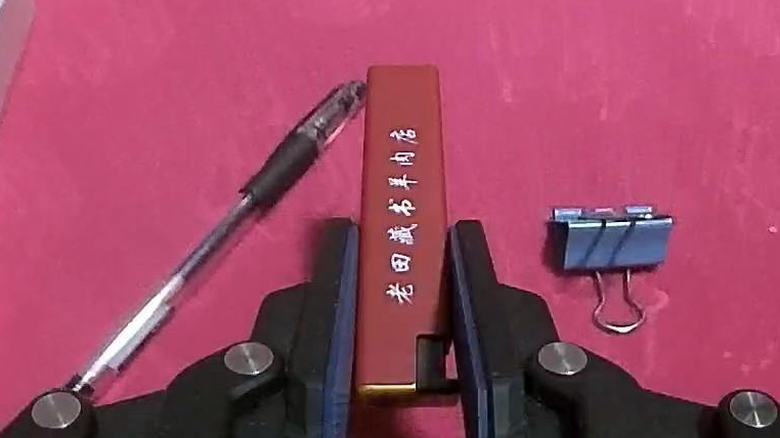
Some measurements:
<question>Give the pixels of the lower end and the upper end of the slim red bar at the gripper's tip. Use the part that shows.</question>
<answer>column 395, row 399 and column 408, row 65</answer>
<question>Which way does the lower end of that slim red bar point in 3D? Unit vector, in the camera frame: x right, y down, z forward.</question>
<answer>x=-0.05, y=0.83, z=-0.55</answer>
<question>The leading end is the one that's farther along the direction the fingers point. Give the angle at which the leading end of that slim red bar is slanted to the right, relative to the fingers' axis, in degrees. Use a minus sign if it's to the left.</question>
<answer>3</answer>
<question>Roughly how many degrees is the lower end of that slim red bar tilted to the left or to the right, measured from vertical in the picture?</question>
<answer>2° left.</answer>
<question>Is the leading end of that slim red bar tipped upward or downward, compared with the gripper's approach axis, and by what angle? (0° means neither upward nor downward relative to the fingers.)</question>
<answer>29° up.</answer>
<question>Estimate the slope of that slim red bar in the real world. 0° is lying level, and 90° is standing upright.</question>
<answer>5°.</answer>
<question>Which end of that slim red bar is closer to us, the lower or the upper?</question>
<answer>Lower.</answer>
